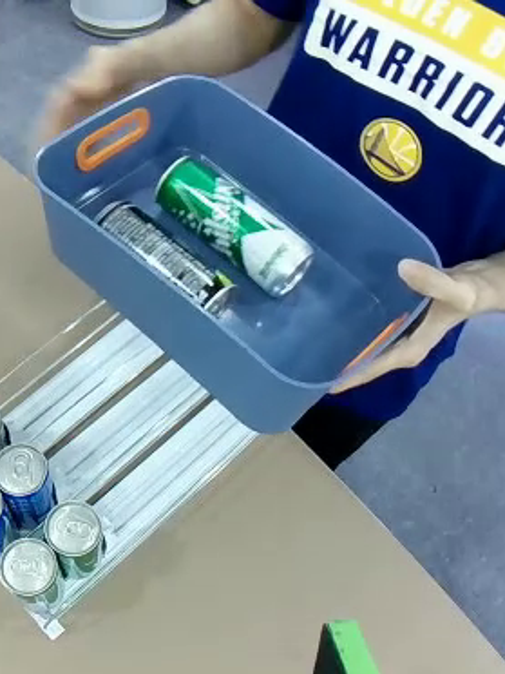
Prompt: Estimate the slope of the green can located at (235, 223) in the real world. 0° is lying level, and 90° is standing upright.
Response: 2°

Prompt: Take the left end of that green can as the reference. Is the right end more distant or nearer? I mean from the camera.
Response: Nearer

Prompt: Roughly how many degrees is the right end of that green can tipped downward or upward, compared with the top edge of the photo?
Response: 39° downward

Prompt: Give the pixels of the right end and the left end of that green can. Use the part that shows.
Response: (301, 278) and (167, 170)

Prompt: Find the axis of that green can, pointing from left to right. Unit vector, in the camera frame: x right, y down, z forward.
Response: (0.73, 0.66, -0.20)

